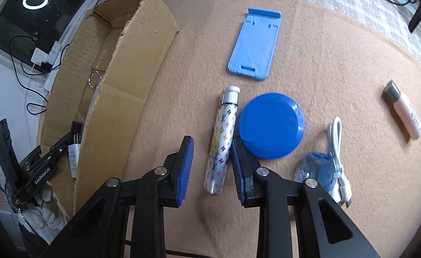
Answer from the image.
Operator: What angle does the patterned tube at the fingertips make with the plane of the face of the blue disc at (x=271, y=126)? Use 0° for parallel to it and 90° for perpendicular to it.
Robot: 5 degrees
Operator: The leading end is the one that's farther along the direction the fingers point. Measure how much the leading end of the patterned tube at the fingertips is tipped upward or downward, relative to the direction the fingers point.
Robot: 57 degrees up
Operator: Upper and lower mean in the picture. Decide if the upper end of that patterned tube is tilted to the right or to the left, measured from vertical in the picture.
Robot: right
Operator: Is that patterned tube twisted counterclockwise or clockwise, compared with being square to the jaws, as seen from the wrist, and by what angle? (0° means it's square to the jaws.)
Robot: 12 degrees CW
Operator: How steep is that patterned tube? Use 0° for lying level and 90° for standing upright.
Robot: 4 degrees
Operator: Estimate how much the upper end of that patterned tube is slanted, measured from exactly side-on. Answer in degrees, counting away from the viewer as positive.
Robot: 4
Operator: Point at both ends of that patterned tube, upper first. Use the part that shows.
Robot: (x=231, y=85) and (x=211, y=194)
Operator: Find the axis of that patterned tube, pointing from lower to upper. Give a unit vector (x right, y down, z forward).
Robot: x=0.19, y=-0.98, z=0.12
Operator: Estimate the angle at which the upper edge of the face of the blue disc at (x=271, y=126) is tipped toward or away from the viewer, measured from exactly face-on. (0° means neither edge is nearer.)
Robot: 5 degrees away
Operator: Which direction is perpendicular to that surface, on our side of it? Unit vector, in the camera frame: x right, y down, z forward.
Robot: x=-0.30, y=-0.08, z=-0.95
